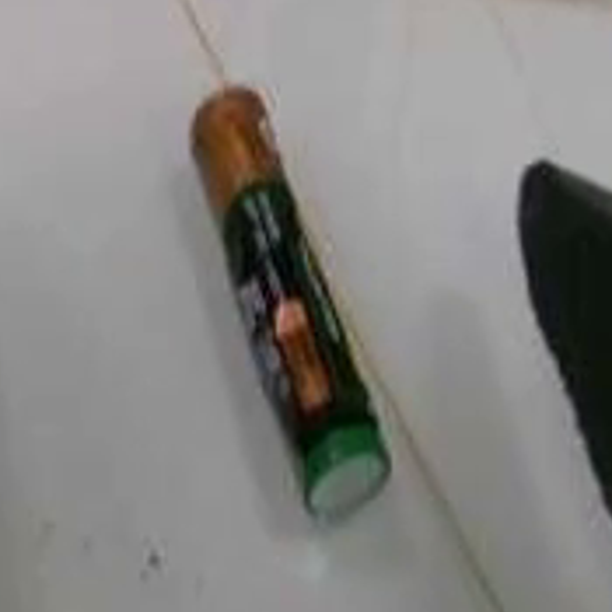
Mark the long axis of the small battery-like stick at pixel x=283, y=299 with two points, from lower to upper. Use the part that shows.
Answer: x=353, y=509 and x=214, y=94
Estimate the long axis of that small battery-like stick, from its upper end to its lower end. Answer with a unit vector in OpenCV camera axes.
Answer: (0.36, 0.79, -0.49)
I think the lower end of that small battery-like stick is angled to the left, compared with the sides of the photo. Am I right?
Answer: No
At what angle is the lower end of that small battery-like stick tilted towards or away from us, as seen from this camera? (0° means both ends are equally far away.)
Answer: 31 degrees towards us
